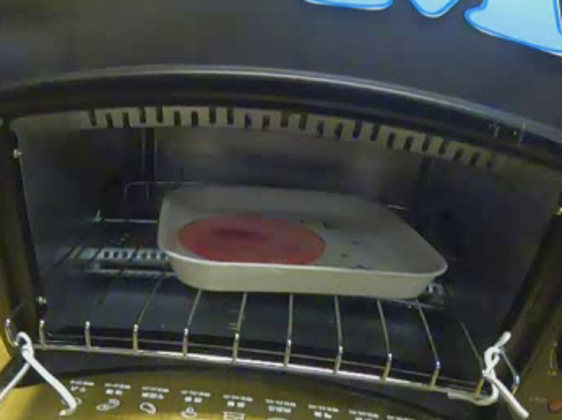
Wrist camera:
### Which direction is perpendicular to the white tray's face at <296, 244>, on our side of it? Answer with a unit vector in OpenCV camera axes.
x=0.08, y=-0.92, z=-0.38

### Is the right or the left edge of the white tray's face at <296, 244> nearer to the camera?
The left edge

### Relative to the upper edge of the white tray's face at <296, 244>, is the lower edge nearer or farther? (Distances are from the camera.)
Nearer

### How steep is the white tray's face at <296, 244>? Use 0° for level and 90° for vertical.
8 degrees

